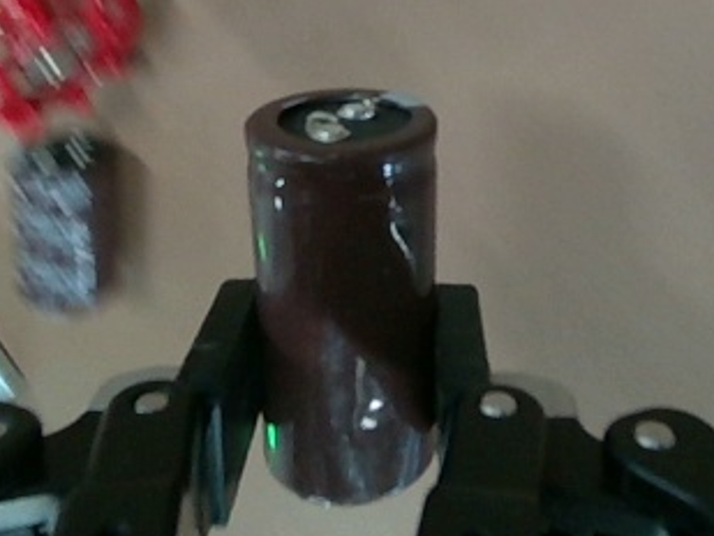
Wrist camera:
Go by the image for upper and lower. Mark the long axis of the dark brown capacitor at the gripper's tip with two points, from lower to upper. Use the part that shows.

<355, 503> and <332, 90>

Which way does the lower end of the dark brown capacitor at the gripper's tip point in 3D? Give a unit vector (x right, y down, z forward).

x=0.06, y=0.92, z=0.40

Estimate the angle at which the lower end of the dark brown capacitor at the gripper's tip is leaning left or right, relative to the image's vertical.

3° right

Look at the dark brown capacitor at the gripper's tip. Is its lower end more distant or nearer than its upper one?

More distant

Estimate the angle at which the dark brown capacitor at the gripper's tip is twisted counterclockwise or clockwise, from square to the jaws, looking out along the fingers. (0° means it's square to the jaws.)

1° counterclockwise

